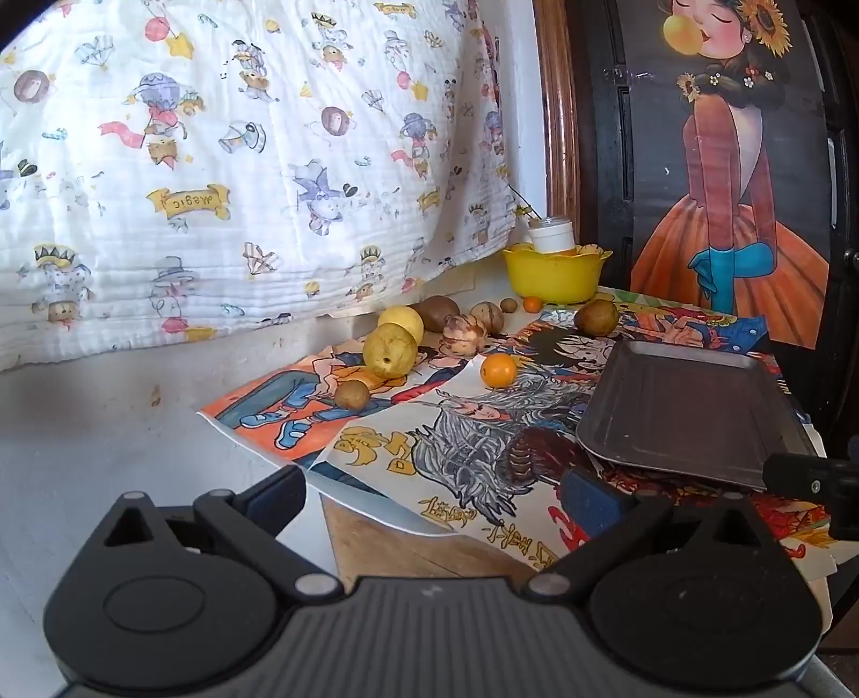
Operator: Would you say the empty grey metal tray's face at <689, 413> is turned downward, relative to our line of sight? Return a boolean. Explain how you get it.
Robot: Normal (right, down, forward): (-0.05, -0.95, -0.32)
Result: False
